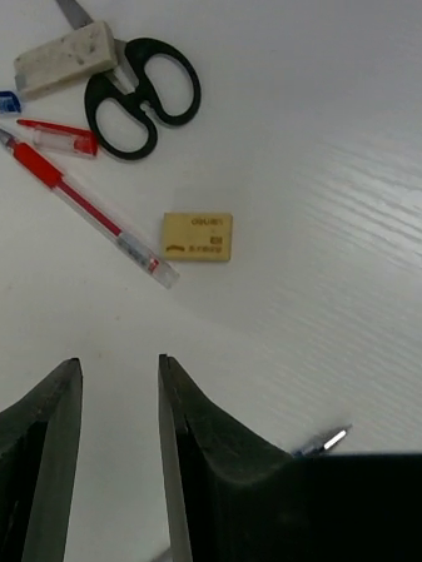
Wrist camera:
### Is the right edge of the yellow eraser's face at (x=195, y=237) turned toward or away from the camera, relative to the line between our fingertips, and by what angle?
17° toward.

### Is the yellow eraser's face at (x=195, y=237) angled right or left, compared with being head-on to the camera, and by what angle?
10° left.

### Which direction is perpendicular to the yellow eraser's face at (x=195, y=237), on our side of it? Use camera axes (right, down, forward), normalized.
x=-0.15, y=-0.02, z=-0.99

